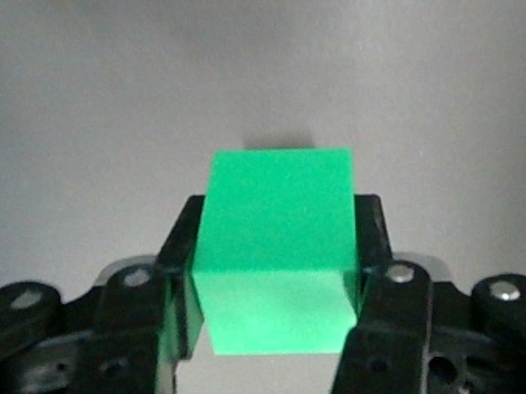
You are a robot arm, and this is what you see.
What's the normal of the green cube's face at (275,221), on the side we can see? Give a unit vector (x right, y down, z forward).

(-0.05, -0.64, -0.77)

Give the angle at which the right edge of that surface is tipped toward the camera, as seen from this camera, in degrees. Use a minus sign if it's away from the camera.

3

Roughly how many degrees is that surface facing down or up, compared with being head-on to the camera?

38° up

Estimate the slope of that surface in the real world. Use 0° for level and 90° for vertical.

86°

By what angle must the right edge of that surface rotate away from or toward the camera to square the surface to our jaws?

Turn it 2° toward the camera

